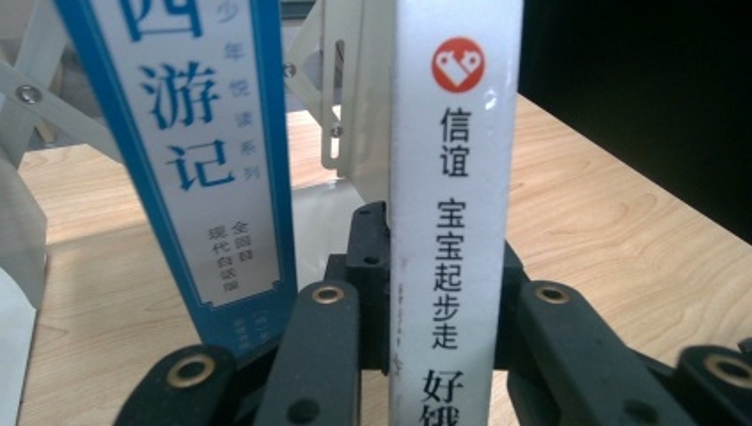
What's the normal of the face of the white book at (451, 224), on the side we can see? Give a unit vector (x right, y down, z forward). x=0.00, y=0.24, z=-0.97
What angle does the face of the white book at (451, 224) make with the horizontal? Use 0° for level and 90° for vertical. 61°
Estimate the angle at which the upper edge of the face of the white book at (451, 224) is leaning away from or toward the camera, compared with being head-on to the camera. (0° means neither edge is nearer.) toward by 16°
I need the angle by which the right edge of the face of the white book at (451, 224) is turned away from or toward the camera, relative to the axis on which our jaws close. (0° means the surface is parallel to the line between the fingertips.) 0°
